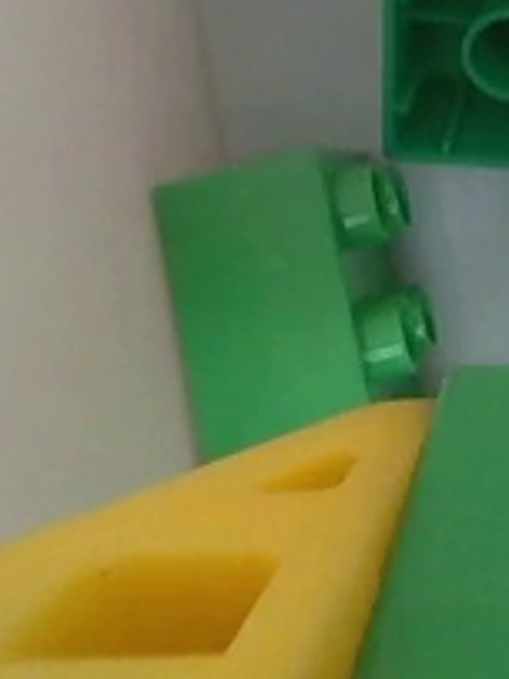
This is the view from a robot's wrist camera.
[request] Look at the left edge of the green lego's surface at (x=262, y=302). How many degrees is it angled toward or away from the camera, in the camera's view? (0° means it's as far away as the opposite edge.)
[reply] Away from the camera by 17°
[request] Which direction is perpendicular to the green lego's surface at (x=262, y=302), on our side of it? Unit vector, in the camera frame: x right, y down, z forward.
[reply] (-0.29, 0.15, -0.94)
